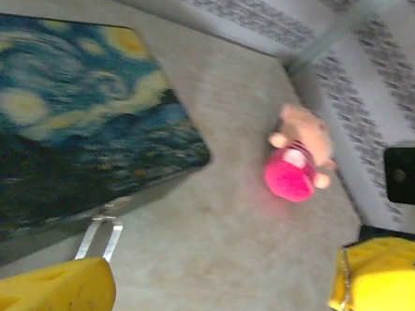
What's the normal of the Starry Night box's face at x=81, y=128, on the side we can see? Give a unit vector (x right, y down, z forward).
x=0.59, y=-0.49, z=-0.64
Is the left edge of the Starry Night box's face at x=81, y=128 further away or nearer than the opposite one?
nearer
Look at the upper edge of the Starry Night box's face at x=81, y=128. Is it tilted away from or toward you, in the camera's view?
away
